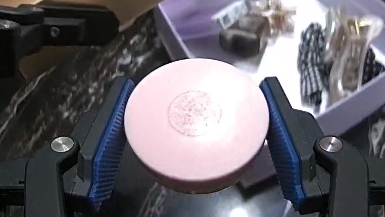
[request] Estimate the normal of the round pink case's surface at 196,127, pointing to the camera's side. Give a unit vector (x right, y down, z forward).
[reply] (-0.06, -0.48, -0.87)
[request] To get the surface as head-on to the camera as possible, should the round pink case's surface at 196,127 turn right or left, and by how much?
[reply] Turn it 3 deg right
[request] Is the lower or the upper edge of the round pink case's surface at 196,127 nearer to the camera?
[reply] Lower
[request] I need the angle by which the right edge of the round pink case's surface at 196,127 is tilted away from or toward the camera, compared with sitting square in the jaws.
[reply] 3 deg toward
